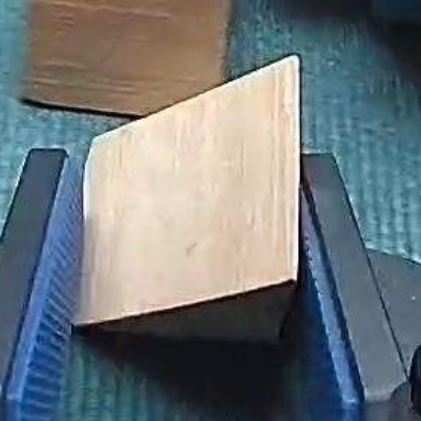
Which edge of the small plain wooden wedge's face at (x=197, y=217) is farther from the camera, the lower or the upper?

upper

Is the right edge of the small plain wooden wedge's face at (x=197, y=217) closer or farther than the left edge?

closer

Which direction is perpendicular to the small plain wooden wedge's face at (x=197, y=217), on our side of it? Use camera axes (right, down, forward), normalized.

x=-0.63, y=-0.26, z=-0.73

